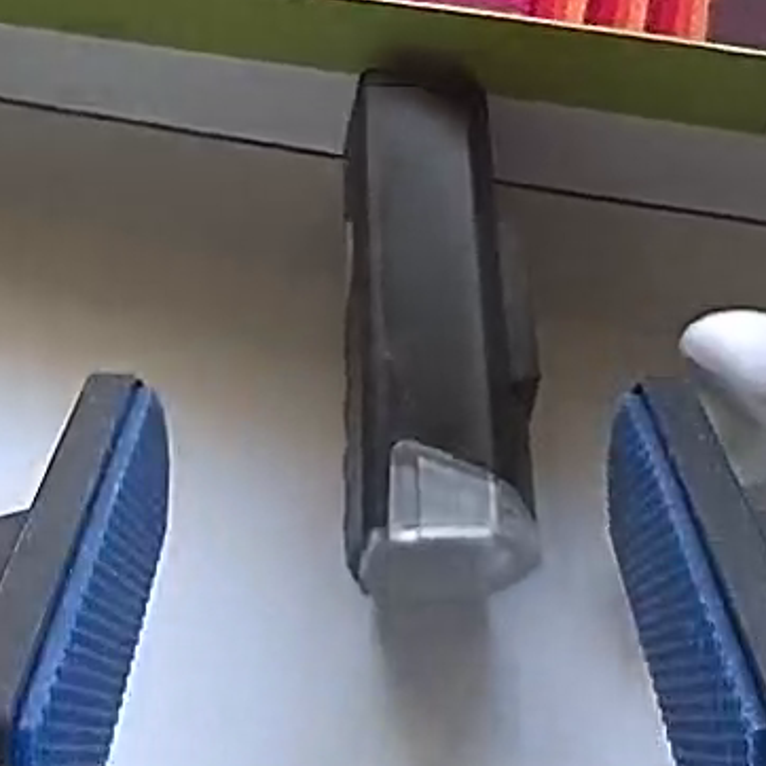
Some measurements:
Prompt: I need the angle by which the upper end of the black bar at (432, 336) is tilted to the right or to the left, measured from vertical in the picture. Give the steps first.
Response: Ends: upper (416, 67); lower (446, 603)
Result: 3 deg left

